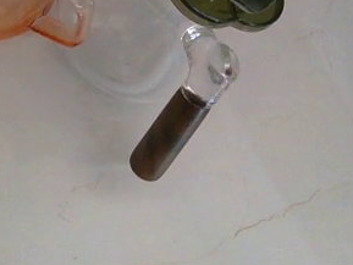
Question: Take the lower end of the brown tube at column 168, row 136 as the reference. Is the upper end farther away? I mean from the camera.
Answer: No.

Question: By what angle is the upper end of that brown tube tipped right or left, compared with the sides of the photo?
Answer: 35° right.

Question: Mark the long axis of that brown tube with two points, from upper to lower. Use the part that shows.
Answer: column 197, row 95 and column 139, row 176

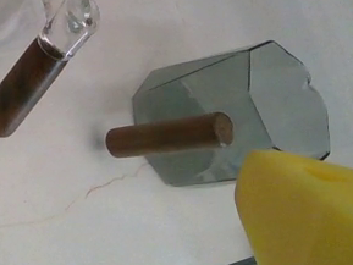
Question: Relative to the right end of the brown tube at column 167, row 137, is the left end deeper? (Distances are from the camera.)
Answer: Yes.

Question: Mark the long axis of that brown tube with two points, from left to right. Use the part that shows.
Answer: column 105, row 145 and column 233, row 128

